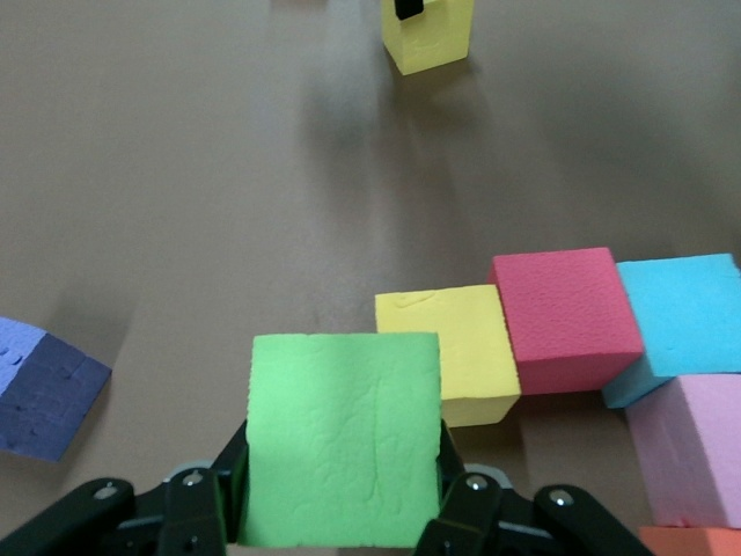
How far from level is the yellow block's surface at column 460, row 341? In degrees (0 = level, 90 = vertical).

1 degree

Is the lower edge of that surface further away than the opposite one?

no

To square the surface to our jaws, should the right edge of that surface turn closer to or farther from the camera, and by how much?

turn it 2 degrees farther from the camera

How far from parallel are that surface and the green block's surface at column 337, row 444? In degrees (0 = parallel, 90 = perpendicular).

6 degrees

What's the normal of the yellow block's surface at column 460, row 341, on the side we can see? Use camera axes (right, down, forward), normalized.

(-0.06, -0.50, -0.86)

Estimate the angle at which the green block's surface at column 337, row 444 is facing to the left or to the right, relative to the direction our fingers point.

1 degree left

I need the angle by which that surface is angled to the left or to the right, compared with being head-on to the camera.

6 degrees left

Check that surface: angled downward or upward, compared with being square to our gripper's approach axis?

up

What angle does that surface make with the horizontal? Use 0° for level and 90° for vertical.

6 degrees

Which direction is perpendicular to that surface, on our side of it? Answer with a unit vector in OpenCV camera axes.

(-0.04, -0.41, -0.91)

